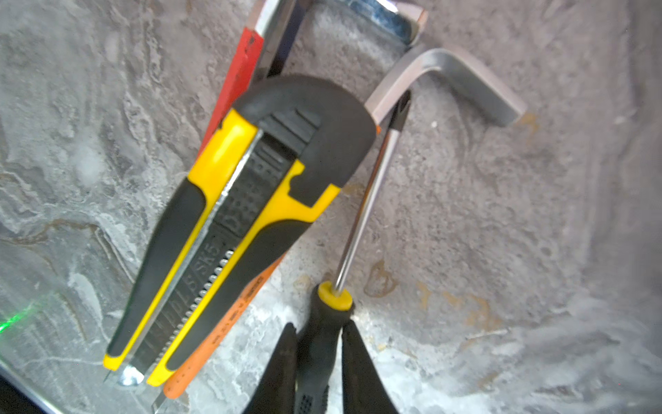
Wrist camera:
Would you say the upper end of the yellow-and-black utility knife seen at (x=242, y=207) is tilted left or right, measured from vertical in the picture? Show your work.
Ends: upper (x=339, y=79); lower (x=113, y=377)
Result: Right.
